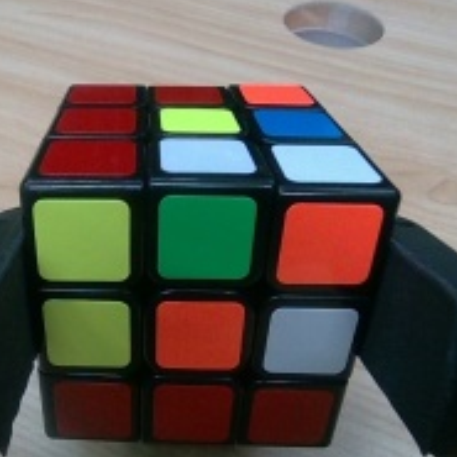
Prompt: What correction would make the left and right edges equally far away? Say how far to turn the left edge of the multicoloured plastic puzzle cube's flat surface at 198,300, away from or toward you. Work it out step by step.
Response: Normal (right, down, forward): x=0.12, y=0.45, z=-0.89
Result: turn it away from me by 5°

